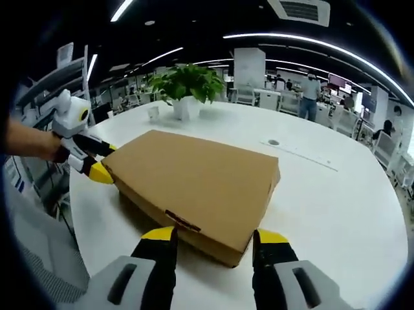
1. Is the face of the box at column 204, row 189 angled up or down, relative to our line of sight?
up
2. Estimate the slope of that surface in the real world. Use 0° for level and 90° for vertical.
3 deg
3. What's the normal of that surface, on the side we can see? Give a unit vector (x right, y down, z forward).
(-0.06, -0.82, -0.56)
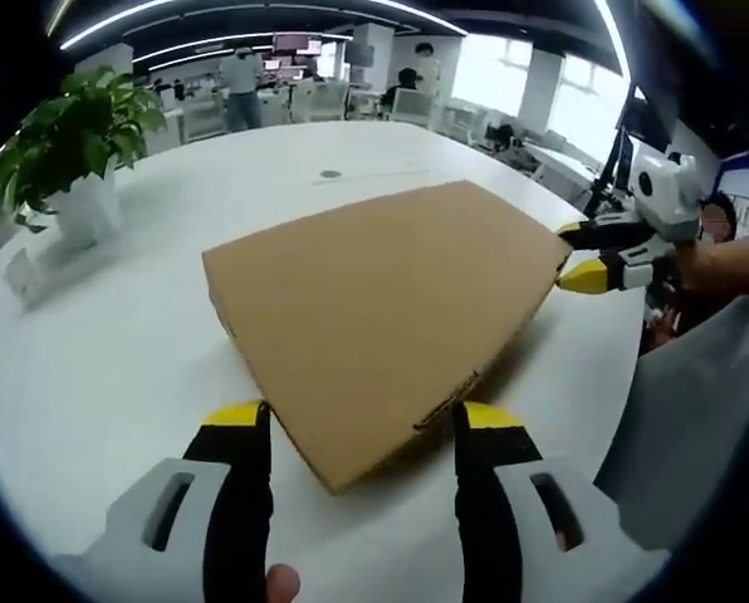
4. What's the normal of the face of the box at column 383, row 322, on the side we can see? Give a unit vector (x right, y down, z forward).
(0.14, -0.65, -0.75)
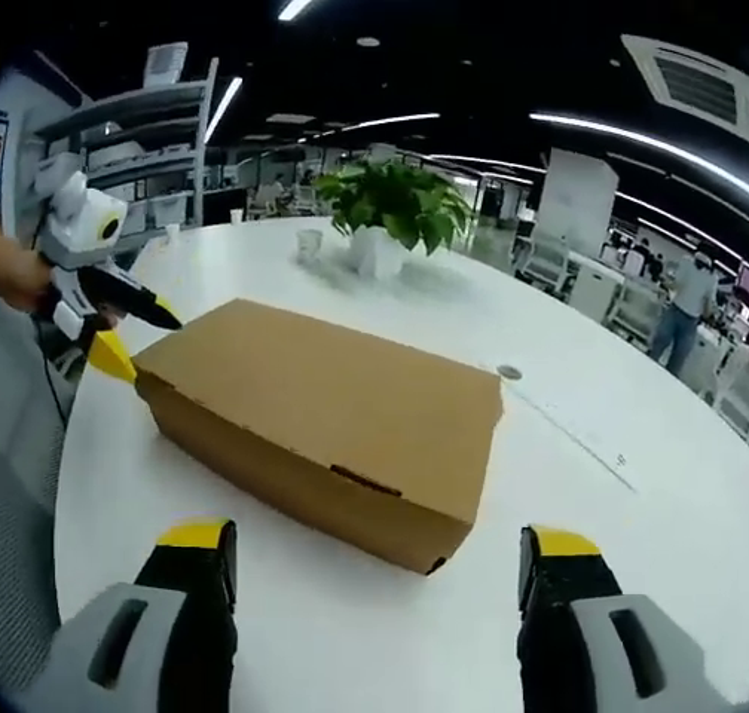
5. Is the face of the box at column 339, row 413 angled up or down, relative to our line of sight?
up
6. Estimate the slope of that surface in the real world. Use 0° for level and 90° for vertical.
0 deg
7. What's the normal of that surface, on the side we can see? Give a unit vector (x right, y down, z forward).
(0.11, -0.85, -0.52)
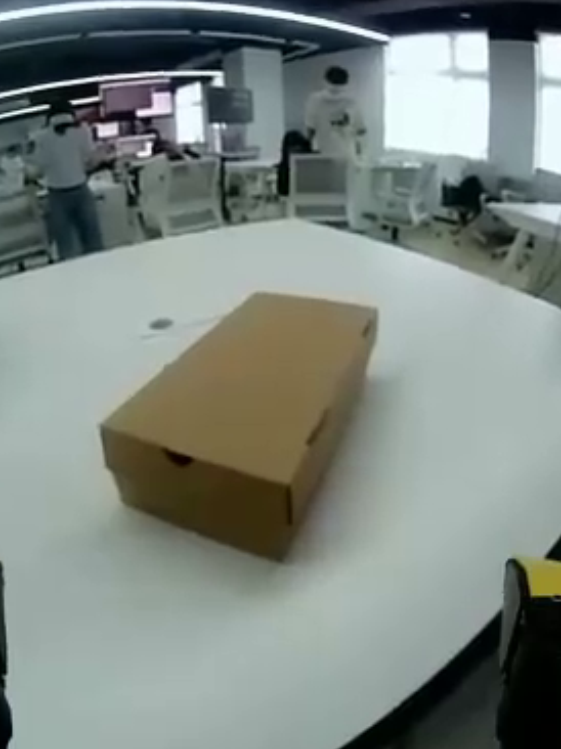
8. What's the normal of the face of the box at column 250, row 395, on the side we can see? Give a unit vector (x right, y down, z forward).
(0.01, -0.85, -0.53)
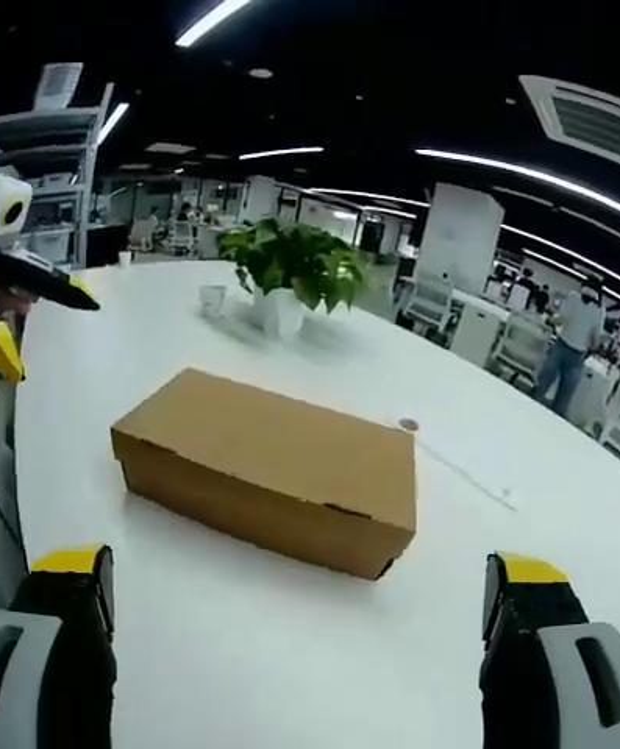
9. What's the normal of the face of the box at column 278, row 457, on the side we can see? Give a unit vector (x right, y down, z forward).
(0.19, -0.89, -0.42)
